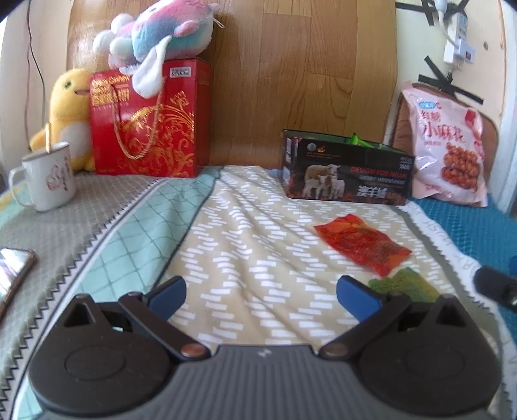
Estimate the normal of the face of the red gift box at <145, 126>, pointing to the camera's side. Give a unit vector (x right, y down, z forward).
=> (0.00, 0.45, -0.90)
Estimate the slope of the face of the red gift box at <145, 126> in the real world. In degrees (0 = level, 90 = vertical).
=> 88 degrees
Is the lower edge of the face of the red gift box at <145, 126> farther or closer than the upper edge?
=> farther
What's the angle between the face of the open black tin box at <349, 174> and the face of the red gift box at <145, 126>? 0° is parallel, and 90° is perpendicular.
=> 4 degrees
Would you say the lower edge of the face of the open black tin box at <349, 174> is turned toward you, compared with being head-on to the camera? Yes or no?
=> no
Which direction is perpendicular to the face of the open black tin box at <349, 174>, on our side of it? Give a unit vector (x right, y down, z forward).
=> (0.06, 0.41, -0.91)
